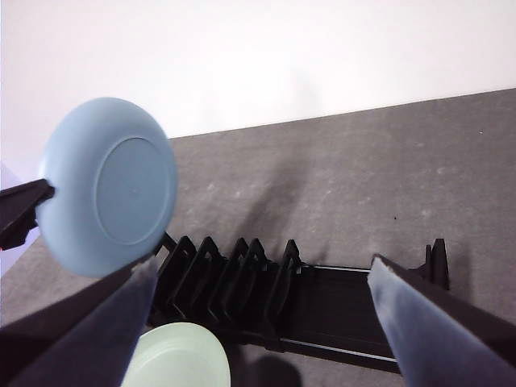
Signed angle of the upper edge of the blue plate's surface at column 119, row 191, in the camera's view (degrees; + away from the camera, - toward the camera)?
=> -5
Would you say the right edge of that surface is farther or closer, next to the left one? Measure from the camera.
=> farther
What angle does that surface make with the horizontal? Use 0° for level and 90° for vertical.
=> 85 degrees
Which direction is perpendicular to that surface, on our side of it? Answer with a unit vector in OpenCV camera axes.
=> x=0.88, y=0.06, z=-0.48
